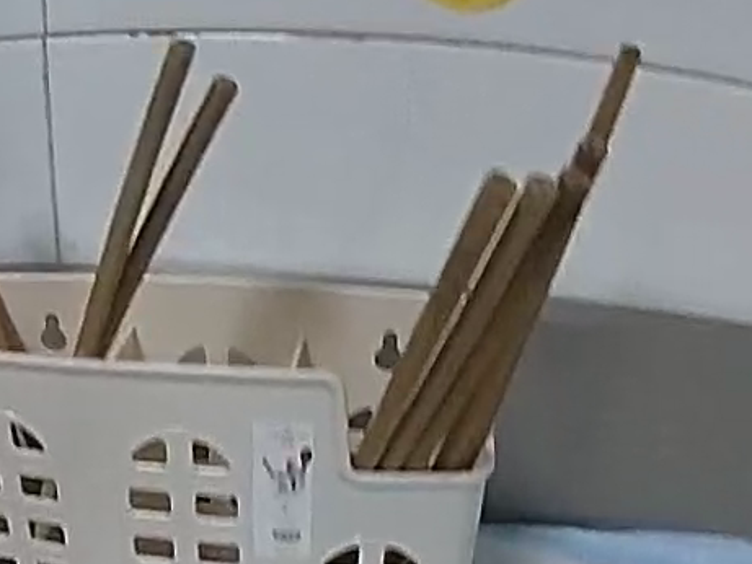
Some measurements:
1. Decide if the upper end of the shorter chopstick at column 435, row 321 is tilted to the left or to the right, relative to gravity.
right
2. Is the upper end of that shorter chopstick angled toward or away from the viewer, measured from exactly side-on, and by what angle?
47° toward
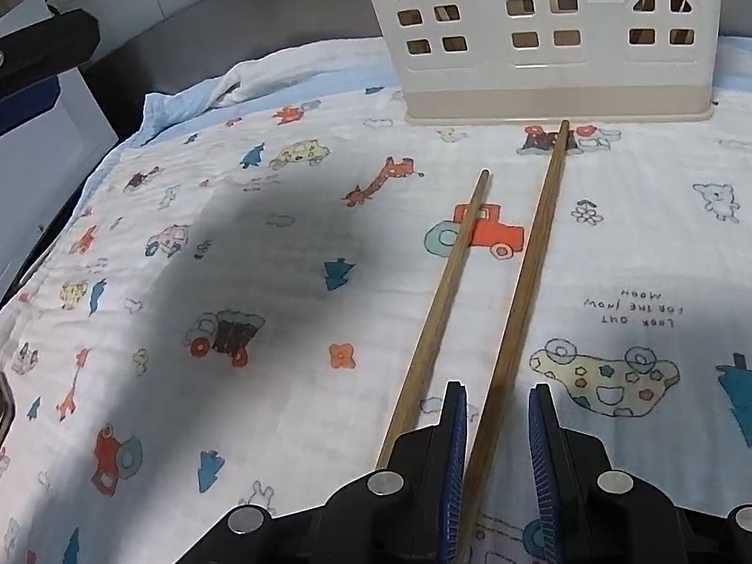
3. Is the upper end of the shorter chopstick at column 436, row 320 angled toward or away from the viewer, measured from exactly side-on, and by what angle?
33° away
